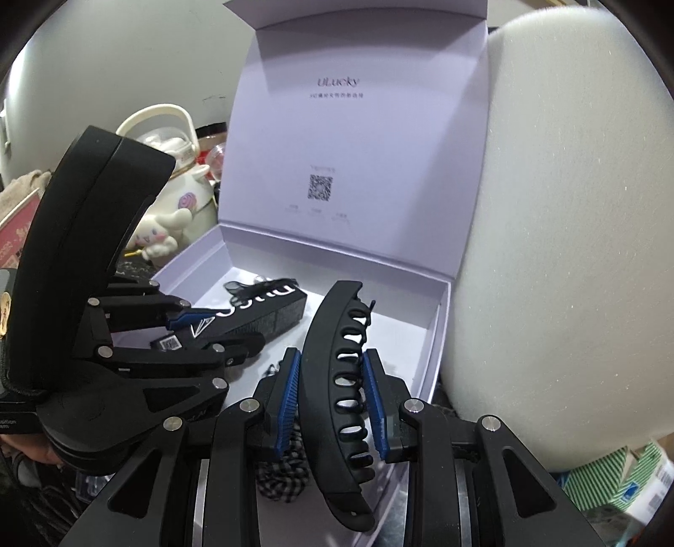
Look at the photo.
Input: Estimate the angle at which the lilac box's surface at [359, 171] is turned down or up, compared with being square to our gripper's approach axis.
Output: 4 deg down
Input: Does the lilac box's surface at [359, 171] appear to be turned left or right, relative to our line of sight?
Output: left
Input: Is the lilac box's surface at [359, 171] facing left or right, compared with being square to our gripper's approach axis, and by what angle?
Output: 24 deg left
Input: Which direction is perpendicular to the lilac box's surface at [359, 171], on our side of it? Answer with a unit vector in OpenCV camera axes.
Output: [-0.39, 0.25, -0.89]
